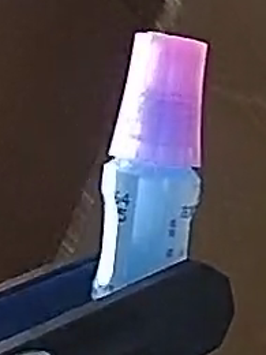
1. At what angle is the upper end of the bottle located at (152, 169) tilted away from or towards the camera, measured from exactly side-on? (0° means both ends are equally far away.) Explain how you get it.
Ends: upper (174, 35); lower (135, 303)
Axis, lower to upper (right, down, forward): [0.16, -0.99, 0.06]
Result: Away from the camera by 4°.
